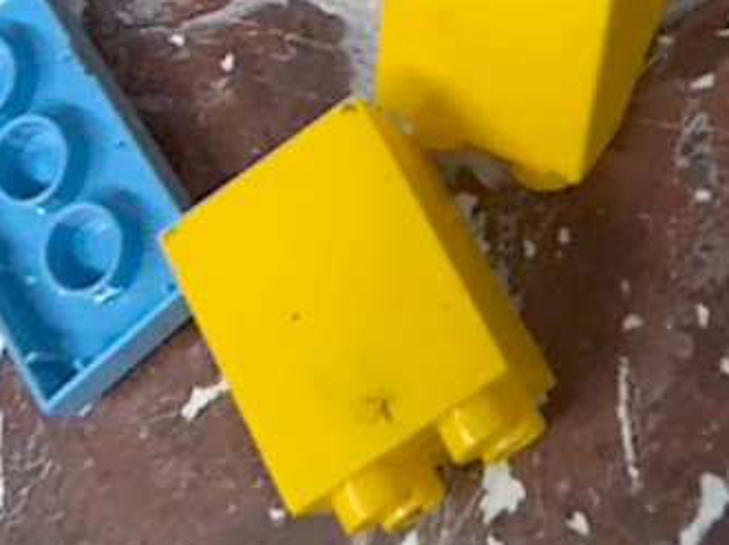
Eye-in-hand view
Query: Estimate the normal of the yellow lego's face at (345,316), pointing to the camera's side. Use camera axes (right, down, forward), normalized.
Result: (-0.31, -0.12, -0.94)
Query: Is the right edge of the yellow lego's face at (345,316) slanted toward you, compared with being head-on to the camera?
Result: Yes
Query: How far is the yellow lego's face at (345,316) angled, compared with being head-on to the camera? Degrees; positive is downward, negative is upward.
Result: -6
